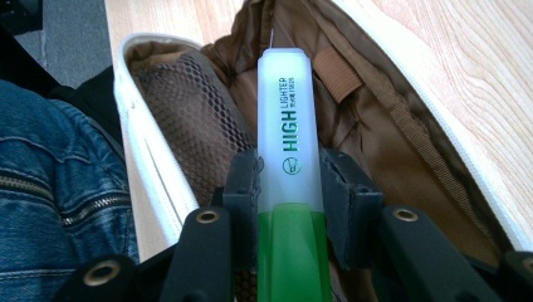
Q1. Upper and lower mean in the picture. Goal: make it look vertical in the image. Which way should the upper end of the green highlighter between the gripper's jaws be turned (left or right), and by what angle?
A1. Turn it 2° right

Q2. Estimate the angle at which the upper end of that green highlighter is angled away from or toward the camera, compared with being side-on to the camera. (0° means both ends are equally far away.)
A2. 32° away from the camera

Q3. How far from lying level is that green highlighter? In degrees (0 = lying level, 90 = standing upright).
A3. 15°

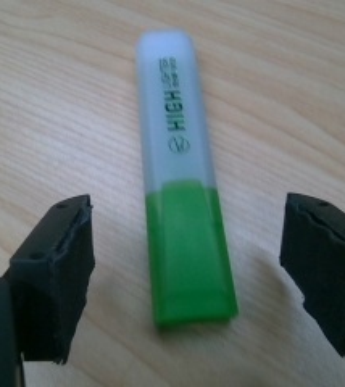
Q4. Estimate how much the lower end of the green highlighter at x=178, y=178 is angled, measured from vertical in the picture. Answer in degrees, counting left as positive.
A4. -6

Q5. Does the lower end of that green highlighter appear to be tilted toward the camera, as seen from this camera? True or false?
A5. True

